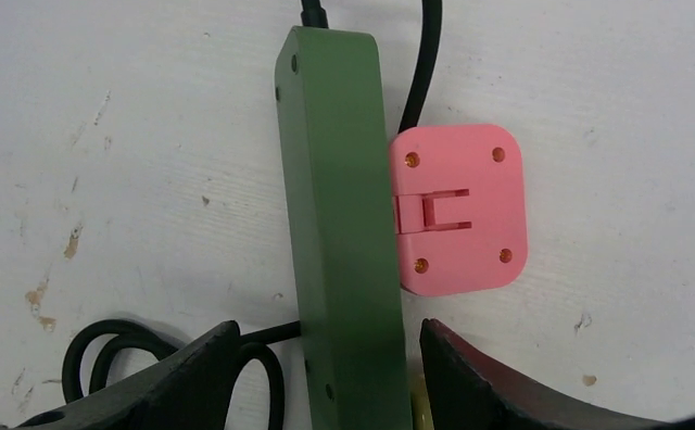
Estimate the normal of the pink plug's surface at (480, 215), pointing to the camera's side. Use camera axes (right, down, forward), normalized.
x=0.19, y=-0.04, z=-0.98
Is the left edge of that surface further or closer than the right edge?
closer
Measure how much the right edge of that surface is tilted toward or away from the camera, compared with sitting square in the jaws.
11 degrees away
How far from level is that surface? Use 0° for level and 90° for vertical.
14 degrees
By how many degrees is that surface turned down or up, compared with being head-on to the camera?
2 degrees up
